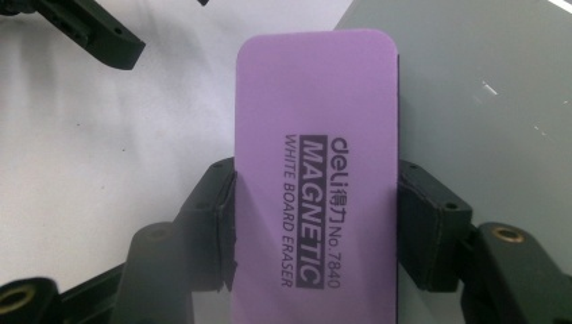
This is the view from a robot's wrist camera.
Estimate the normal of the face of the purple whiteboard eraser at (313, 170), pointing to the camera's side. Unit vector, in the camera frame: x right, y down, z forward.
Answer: x=-0.17, y=-0.01, z=-0.99
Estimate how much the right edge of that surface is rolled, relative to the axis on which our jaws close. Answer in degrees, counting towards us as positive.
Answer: 10
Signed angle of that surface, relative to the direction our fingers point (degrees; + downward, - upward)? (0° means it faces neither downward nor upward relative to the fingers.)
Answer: -19
